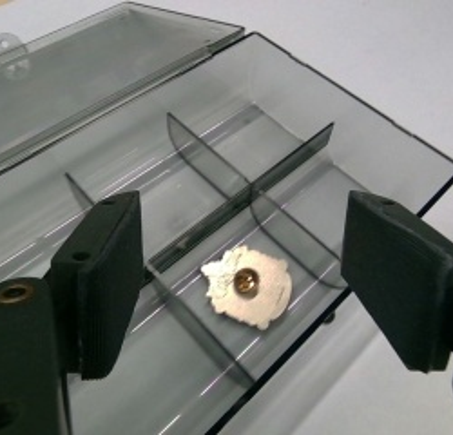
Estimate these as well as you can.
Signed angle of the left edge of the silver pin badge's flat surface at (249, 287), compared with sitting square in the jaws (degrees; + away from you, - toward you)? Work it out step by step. Normal (right, down, forward): x=0.09, y=-0.53, z=-0.85
Line between the fingertips: x=1.00, y=0.00, z=0.02
Result: -4
